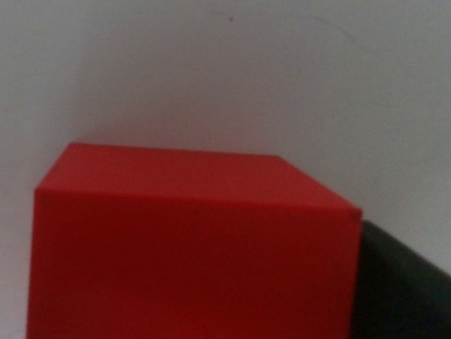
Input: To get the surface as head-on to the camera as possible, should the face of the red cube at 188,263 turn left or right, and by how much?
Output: Turn it 8 degrees left.
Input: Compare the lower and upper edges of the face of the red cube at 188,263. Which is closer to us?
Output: Upper.
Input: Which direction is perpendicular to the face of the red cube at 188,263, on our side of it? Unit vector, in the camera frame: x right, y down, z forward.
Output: (0.20, 0.17, -0.97)
